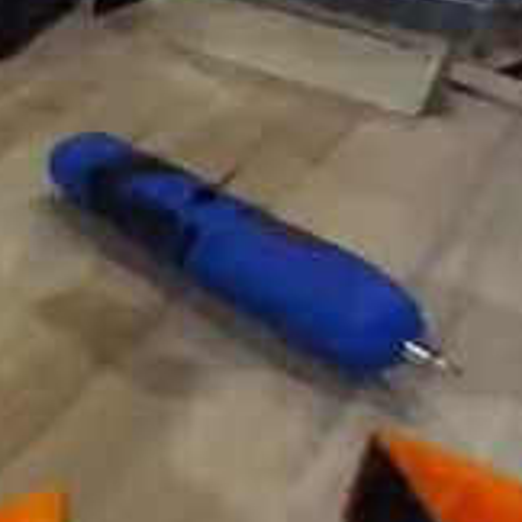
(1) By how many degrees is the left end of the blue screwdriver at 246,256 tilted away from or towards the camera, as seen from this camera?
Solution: away by 28°
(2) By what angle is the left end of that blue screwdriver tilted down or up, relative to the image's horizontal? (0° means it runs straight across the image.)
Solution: up by 30°
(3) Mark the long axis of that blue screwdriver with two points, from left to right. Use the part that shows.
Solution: 56,146 and 453,375
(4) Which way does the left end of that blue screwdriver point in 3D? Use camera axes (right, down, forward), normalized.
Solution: (-0.76, -0.47, 0.45)
